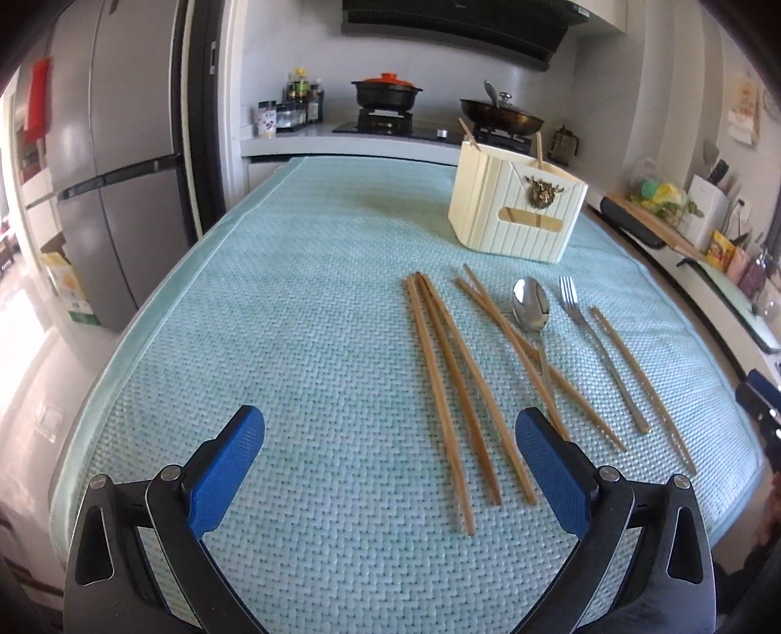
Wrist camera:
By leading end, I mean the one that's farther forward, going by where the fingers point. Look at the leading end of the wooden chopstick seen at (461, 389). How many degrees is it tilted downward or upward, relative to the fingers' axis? 27° up
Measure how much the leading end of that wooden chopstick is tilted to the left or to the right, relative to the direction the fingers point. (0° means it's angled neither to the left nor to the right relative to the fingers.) 8° left
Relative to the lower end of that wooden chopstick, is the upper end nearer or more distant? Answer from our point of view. more distant
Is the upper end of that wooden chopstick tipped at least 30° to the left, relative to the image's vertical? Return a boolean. false
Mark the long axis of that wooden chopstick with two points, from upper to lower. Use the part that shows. (417, 272) and (498, 505)
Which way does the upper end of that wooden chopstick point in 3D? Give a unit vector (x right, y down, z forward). [-0.14, -0.65, 0.75]
